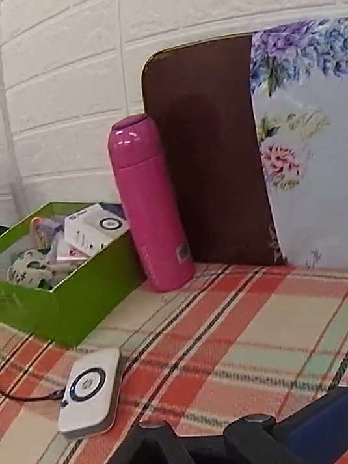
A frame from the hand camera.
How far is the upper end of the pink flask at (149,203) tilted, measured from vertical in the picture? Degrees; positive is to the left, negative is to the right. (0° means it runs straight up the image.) 15
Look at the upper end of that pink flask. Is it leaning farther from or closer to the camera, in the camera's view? Closer to the camera
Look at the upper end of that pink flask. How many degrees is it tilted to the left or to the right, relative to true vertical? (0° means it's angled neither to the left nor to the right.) To the right by 1°
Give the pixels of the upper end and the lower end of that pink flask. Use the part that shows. (129,116) and (175,288)
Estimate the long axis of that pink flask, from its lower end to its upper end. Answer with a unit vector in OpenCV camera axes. (-0.29, -0.88, -0.38)
